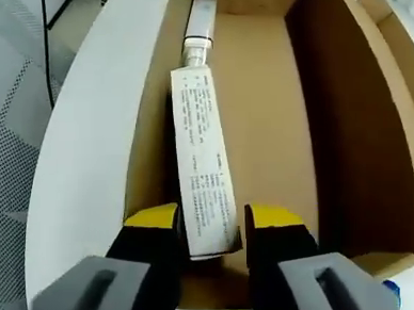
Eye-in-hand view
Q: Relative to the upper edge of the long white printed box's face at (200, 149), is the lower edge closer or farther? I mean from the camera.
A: Closer.
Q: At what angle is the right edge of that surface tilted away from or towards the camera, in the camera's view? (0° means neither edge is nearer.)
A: 2° towards.
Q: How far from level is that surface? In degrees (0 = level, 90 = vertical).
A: 1°.
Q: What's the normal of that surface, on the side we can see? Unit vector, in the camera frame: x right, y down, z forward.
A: x=-0.01, y=-0.29, z=-0.96
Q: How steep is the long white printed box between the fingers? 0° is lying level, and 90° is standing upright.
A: 1°.
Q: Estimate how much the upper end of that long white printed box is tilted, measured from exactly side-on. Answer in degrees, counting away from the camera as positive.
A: 19
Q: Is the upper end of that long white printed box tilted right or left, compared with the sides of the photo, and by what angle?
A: 8° left.
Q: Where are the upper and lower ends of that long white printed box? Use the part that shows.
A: (191, 66) and (216, 256)
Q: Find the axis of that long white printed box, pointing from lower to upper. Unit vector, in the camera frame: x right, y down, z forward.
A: x=-0.13, y=-0.95, z=0.30
